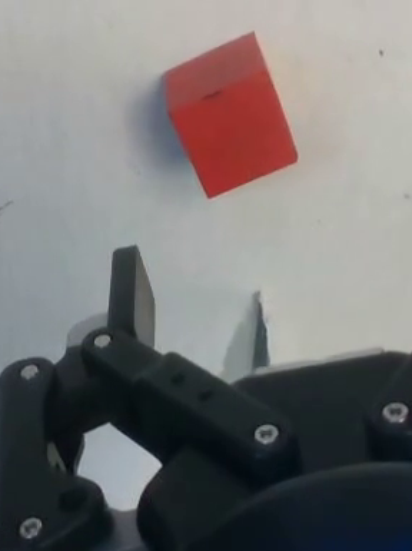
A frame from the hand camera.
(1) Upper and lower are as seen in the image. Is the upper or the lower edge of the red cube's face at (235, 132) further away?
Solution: Lower.
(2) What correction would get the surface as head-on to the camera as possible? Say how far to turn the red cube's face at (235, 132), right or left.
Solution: Turn it 4 deg left.
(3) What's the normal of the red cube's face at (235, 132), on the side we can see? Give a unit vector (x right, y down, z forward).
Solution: x=0.04, y=0.56, z=-0.83
